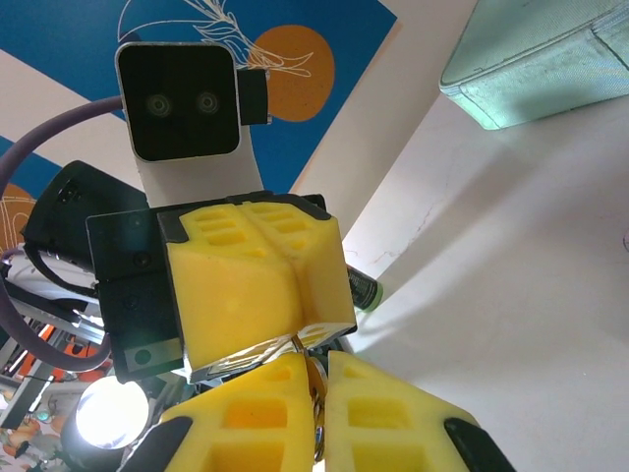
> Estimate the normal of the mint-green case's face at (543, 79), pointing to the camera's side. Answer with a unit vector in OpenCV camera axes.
[-0.48, 0.87, -0.14]
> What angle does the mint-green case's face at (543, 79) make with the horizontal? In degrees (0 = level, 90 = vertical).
88°
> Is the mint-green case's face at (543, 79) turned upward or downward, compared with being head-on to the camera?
Down
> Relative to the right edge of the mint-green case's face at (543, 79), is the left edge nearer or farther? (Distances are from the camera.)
Farther
